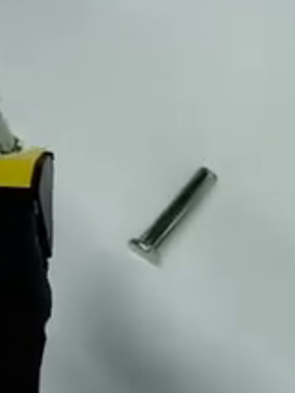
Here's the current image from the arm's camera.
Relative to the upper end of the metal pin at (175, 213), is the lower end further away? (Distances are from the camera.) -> no
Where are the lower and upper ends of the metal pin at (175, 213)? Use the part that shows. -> (139, 253) and (210, 171)
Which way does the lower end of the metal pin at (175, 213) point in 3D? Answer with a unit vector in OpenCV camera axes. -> [-0.61, 0.68, -0.40]
